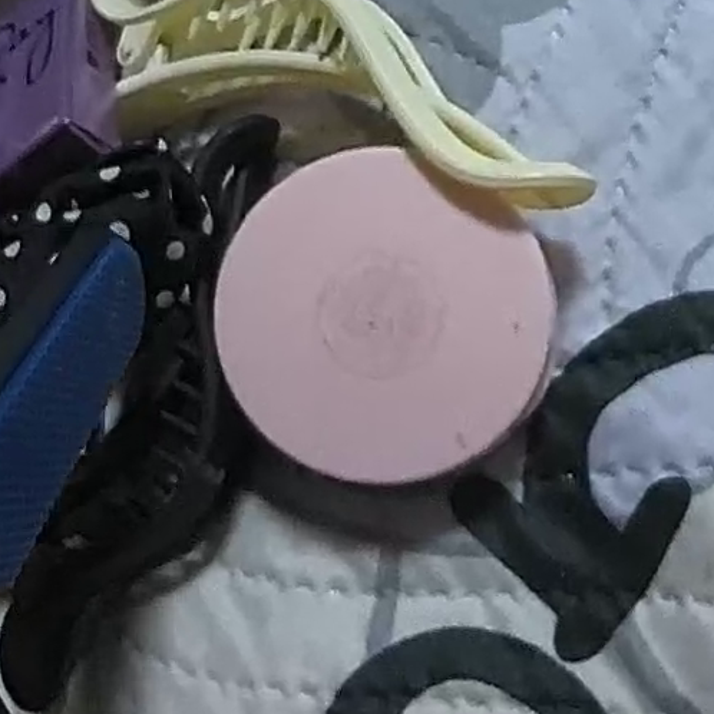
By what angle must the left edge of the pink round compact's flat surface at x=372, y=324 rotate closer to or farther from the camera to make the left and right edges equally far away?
turn it 15 degrees closer to the camera

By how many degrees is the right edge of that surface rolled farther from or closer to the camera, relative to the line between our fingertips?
8 degrees closer to the camera

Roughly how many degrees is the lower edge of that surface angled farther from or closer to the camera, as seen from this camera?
7 degrees closer to the camera

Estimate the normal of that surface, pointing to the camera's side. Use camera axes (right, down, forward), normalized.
[-0.27, -0.08, -0.96]

